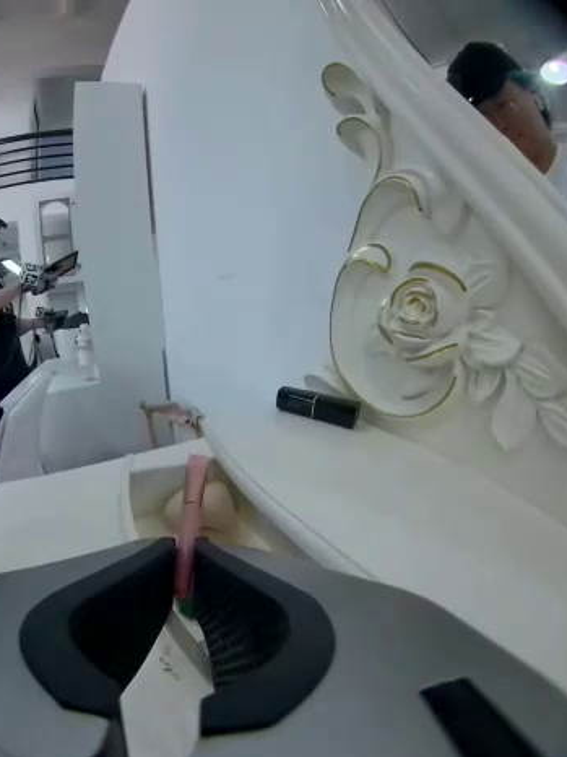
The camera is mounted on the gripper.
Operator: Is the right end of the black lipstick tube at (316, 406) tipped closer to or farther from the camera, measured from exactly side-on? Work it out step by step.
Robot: Ends: right (358, 417); left (276, 396)
Axis, left to right (right, down, forward): [0.91, 0.18, -0.38]
Result: Closer.
